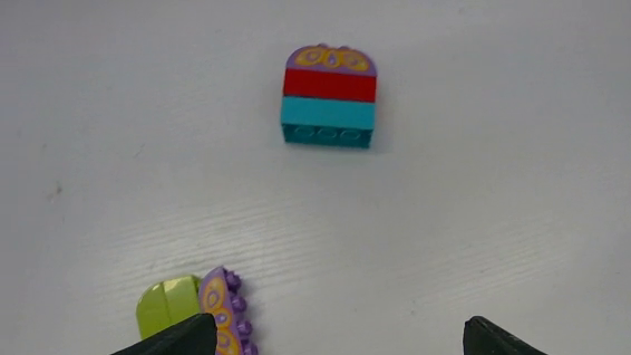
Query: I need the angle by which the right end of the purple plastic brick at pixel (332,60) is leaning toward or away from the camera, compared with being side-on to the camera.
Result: Toward the camera by 1 degree.
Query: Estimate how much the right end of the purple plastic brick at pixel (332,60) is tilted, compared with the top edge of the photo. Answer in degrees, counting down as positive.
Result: 5
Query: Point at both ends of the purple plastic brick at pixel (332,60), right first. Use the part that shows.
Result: (377,64) and (287,56)
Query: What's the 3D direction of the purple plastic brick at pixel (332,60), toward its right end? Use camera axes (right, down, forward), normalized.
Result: [1.00, 0.06, -0.04]
